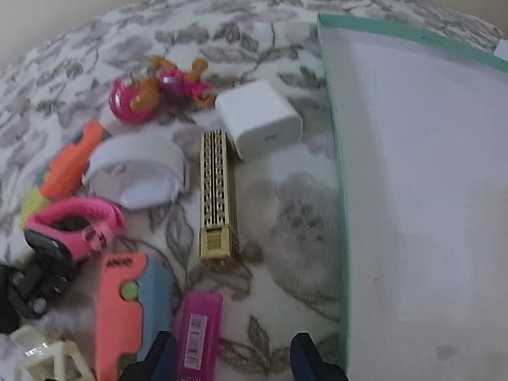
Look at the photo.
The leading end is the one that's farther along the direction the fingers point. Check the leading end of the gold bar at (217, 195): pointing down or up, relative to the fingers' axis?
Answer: Up.
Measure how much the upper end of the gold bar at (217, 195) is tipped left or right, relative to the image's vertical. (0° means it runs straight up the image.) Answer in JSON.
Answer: {"direction": "left", "degrees": 1}
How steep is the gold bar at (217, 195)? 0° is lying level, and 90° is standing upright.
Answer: 0°.
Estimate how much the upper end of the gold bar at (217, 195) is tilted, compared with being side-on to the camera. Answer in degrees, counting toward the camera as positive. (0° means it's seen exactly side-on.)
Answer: -32
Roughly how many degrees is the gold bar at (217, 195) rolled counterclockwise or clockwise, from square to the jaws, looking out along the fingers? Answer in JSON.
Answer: {"direction": "counterclockwise", "degrees": 3}
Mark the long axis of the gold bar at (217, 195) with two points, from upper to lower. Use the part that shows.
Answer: (216, 129) and (219, 261)
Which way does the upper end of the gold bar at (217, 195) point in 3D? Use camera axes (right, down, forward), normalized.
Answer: [-0.07, -0.86, 0.51]
